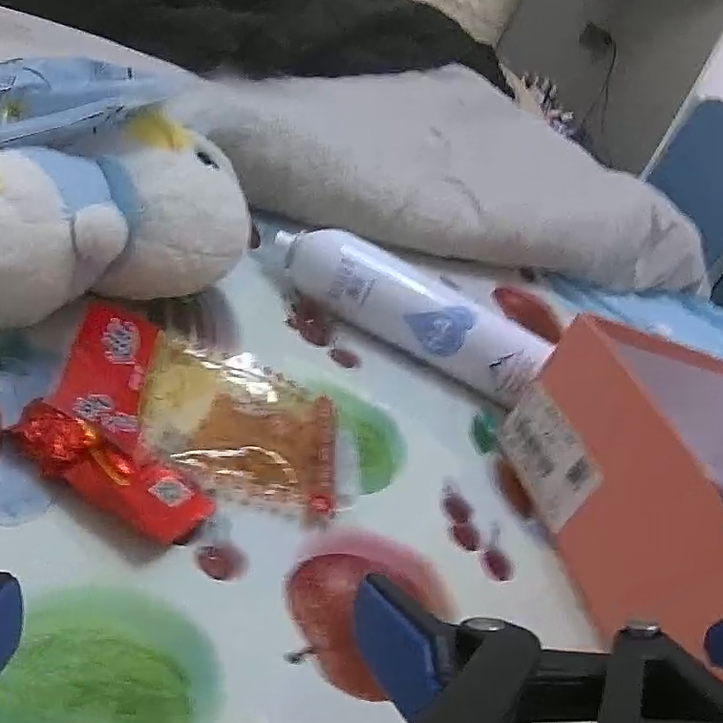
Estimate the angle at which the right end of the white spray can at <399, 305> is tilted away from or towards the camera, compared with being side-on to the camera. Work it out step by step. Ends: right <535, 382>; left <258, 234>
Axis, left to right (right, down, forward): (0.88, 0.46, 0.07)
Result: 5 degrees away from the camera.
